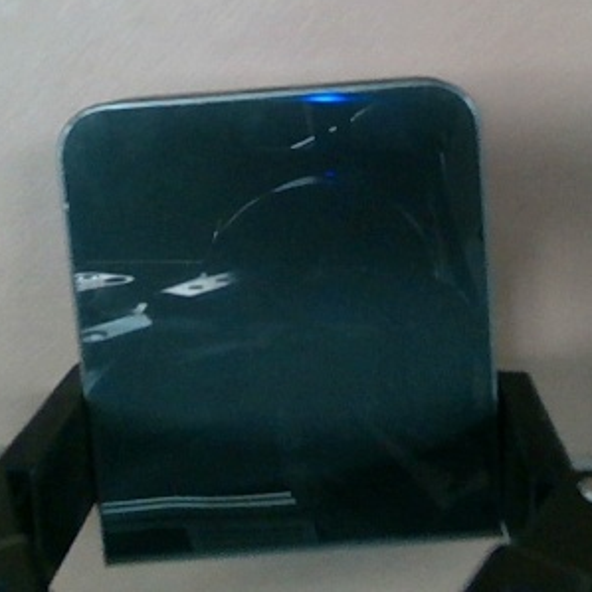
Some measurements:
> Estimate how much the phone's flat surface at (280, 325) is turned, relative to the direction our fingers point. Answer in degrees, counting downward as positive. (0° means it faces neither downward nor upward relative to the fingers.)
-6
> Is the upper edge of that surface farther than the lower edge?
No.
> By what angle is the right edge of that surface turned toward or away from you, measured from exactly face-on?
Toward by 6 degrees.
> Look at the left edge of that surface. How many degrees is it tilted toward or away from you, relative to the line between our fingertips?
0 degrees.
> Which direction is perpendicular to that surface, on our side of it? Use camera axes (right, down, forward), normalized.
x=-0.08, y=0.24, z=-0.97
